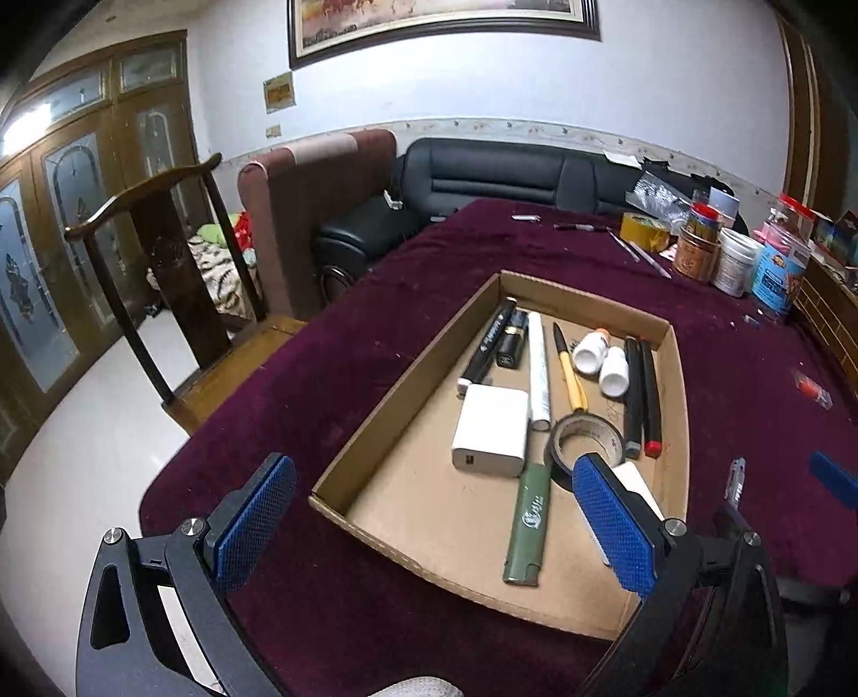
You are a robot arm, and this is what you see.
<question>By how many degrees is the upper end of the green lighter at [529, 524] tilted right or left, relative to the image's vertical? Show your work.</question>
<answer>Ends: upper [536, 462]; lower [518, 585]
Result: 8 degrees right.</answer>
